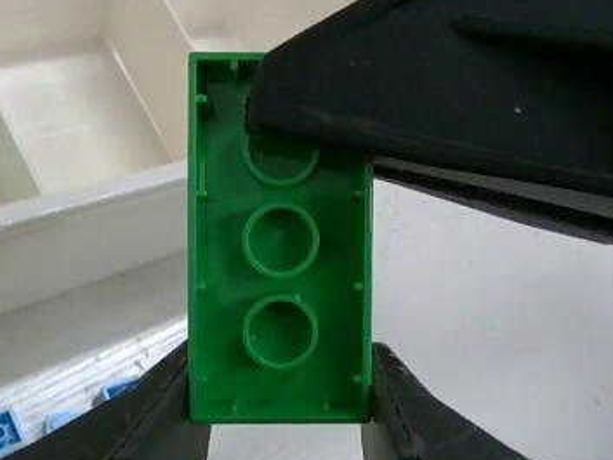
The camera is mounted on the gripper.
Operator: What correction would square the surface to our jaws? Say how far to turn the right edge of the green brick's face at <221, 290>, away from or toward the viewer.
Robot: turn it 1° toward the viewer
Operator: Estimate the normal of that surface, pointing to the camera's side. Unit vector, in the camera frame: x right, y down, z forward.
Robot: (-0.01, -0.05, -1.00)
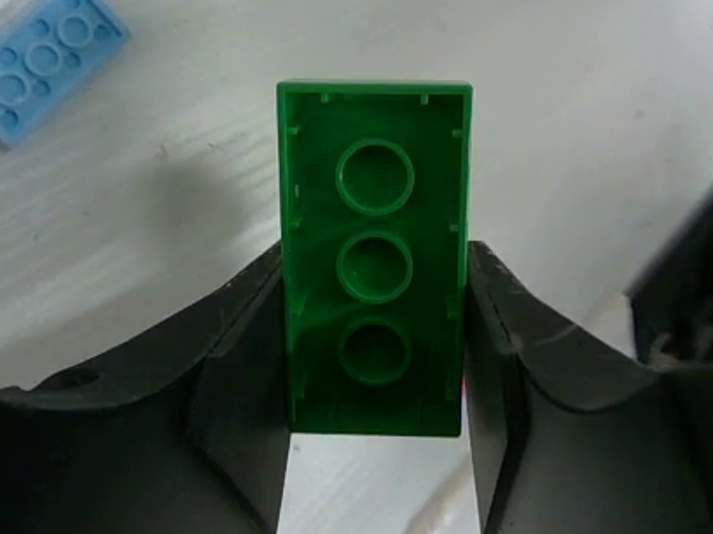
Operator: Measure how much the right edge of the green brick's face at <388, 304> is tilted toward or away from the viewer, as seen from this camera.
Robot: 2° toward the viewer
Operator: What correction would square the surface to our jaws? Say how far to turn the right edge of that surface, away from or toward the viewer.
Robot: turn it 1° toward the viewer
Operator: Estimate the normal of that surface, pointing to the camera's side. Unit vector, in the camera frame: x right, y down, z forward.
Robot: (-0.08, 0.26, -0.96)
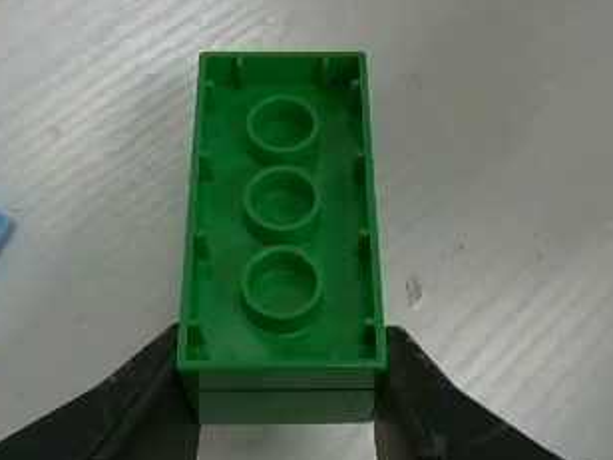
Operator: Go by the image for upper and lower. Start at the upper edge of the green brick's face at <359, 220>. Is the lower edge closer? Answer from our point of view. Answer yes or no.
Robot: yes
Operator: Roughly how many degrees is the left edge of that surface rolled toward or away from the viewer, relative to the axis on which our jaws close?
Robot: 2° toward the viewer
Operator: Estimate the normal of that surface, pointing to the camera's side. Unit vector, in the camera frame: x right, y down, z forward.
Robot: (-0.01, -0.48, -0.88)
